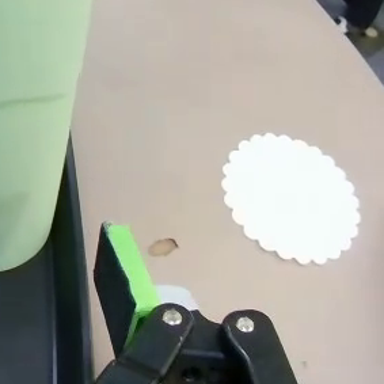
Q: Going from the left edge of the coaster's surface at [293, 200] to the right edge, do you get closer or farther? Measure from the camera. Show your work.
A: Normal (right, down, forward): [0.25, -0.62, -0.74]
Result: farther
